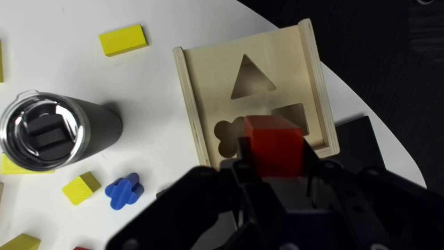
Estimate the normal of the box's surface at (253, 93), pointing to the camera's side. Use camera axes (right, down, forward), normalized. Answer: (0.11, 0.01, -0.99)
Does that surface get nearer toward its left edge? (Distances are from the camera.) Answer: yes
